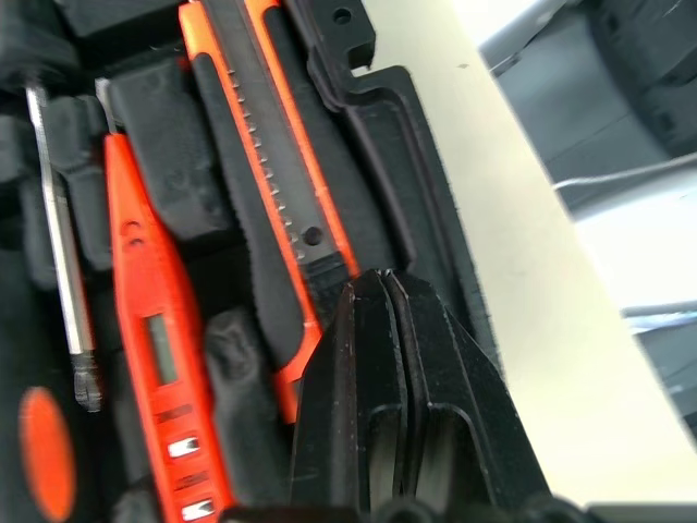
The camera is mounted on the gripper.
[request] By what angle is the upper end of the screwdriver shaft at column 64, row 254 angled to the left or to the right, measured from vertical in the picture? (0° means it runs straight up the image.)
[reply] to the left by 11 deg
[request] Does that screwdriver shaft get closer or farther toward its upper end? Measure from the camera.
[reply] farther
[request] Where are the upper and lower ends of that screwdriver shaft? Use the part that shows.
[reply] column 32, row 83 and column 95, row 412
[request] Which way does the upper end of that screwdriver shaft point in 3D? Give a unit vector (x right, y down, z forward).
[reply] [-0.26, -0.96, 0.11]
